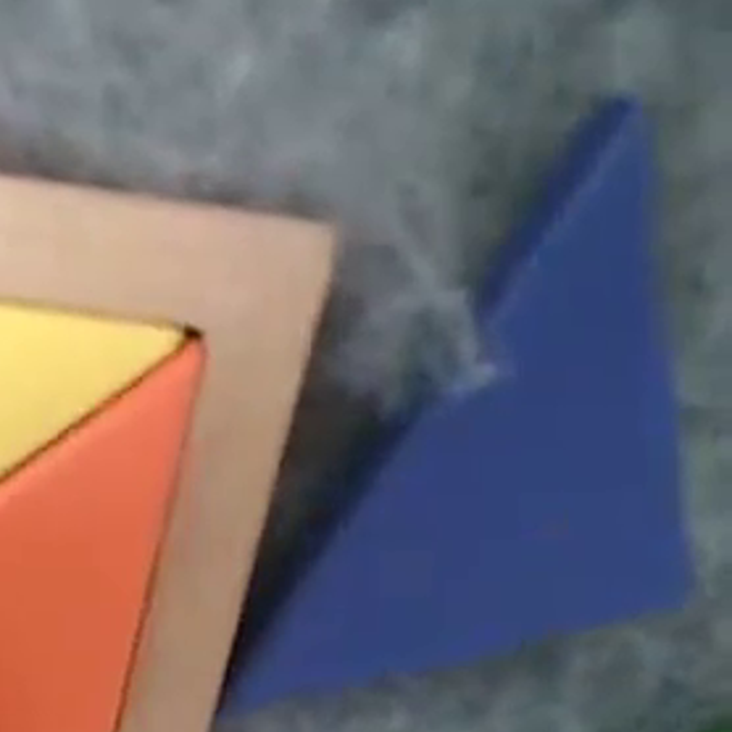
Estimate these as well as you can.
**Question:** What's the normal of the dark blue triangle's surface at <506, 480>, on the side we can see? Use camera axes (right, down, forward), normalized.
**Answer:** x=0.30, y=0.20, z=-0.93

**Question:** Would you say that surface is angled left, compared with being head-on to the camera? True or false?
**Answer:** False.

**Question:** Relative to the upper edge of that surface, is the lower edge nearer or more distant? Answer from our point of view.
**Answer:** More distant.

